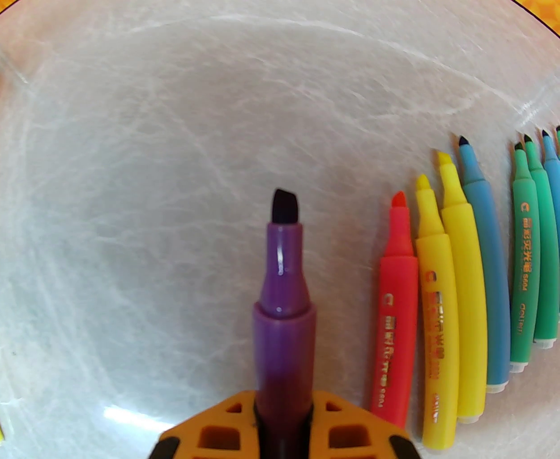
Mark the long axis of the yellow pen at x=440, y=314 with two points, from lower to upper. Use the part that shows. x=436, y=450 and x=419, y=175
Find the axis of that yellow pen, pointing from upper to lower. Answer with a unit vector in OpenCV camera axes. [0.10, 0.97, -0.20]
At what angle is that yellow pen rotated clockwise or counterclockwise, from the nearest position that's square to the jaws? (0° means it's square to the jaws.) counterclockwise by 6°
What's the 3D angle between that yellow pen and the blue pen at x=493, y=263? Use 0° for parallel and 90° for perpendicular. 1°
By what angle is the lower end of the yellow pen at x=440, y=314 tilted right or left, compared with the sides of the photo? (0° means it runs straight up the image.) right by 3°
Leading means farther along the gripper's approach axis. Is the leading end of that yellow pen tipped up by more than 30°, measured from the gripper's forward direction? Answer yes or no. yes
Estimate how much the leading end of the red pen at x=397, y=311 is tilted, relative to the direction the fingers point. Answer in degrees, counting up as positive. 53
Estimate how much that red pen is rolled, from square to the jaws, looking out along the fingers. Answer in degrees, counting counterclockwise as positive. -5
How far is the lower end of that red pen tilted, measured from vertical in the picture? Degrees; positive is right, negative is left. -3
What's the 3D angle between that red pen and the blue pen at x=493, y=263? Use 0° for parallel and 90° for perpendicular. 10°
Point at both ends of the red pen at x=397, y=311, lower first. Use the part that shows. x=383, y=427 and x=396, y=191
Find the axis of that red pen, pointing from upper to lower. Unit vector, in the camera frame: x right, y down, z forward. [-0.06, 0.97, -0.22]
